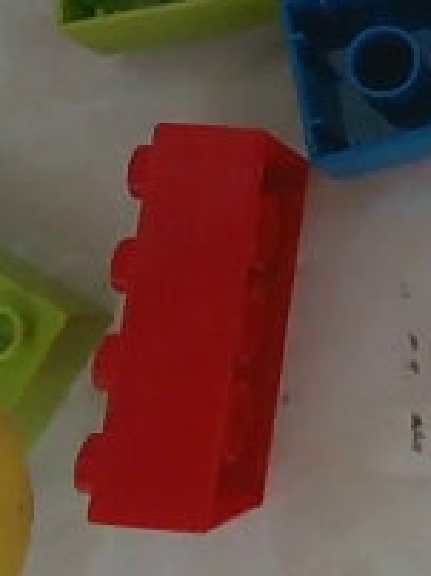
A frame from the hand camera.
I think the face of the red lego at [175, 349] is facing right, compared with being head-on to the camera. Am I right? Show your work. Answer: Normal (right, down, forward): (-0.30, -0.06, -0.95)
Result: No
